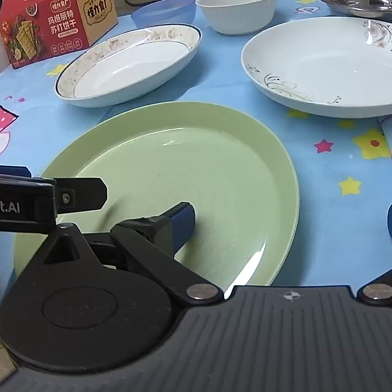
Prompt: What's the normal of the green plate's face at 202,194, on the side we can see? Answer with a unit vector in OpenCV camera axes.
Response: x=-0.30, y=-0.61, z=-0.74

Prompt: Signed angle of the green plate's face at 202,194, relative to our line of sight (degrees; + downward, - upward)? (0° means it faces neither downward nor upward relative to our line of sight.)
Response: -40

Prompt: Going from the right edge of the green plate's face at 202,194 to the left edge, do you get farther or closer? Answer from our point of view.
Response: farther

